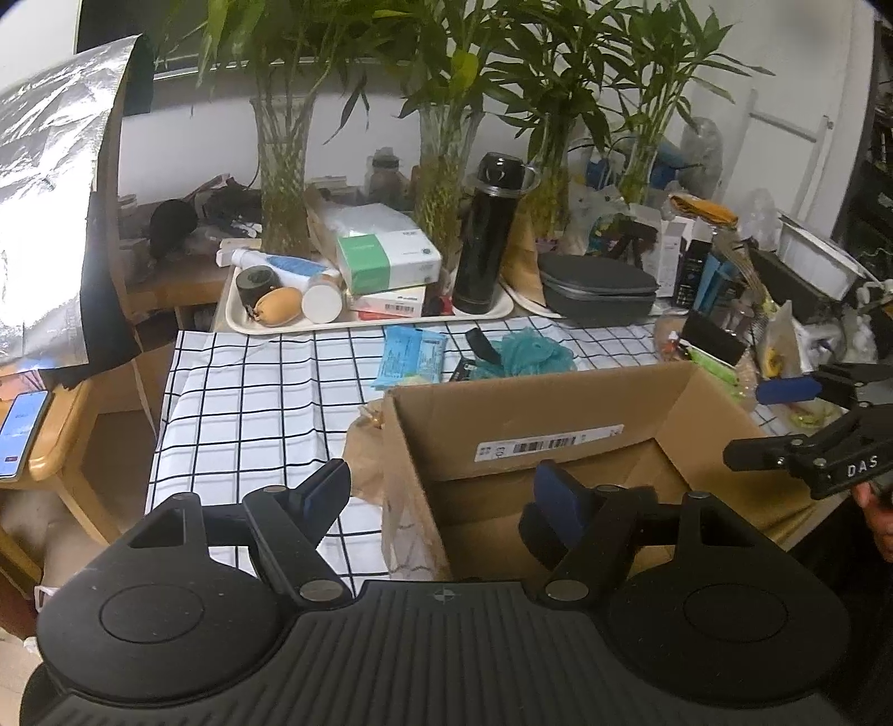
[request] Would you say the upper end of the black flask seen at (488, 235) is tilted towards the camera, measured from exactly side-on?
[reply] Yes.
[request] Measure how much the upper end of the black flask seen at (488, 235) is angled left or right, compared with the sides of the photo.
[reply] Right by 13°.
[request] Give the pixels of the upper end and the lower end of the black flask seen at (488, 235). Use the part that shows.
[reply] (506, 154) and (469, 317)
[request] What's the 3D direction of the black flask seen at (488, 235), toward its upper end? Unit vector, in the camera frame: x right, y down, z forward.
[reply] [0.16, -0.78, -0.60]
